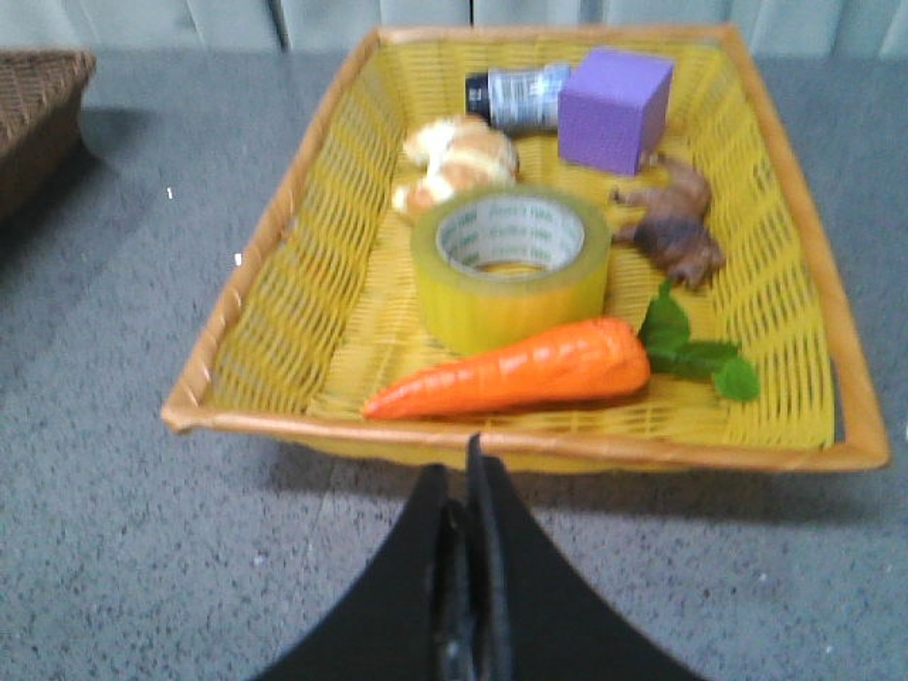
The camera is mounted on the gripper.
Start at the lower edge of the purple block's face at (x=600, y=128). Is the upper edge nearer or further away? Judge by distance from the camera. Nearer.
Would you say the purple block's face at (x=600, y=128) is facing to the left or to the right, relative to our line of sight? To the left.
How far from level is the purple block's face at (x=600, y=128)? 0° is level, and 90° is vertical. 87°.
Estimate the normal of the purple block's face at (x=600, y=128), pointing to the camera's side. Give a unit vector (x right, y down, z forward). [-0.55, 0.64, -0.53]
